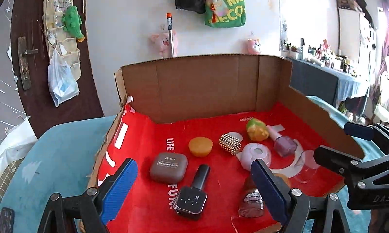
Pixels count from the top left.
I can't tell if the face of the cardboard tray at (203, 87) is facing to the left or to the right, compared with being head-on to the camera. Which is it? To the right
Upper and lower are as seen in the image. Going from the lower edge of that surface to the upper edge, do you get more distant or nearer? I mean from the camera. Nearer
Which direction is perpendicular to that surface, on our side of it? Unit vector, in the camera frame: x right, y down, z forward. (0.14, 0.49, -0.86)
